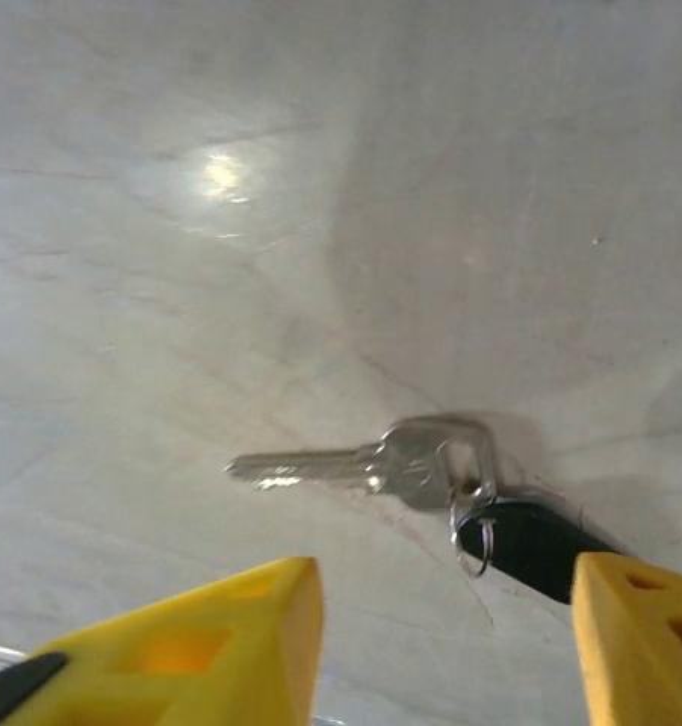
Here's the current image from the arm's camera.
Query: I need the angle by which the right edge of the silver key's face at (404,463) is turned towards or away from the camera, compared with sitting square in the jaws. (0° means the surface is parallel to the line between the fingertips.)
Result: Towards by 4°
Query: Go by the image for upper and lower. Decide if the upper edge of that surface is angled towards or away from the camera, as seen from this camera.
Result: Towards
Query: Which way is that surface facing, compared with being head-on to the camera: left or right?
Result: Left
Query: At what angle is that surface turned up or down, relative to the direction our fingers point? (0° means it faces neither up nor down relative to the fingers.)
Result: Down by 16°
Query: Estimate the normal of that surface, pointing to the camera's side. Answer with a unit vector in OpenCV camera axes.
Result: [-0.19, 0.66, -0.72]
